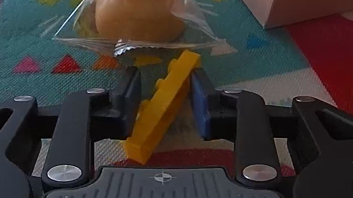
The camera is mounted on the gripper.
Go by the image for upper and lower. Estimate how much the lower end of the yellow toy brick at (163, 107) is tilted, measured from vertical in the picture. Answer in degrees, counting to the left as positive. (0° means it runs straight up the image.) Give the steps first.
Ends: lower (133, 162); upper (192, 51)
Result: 28
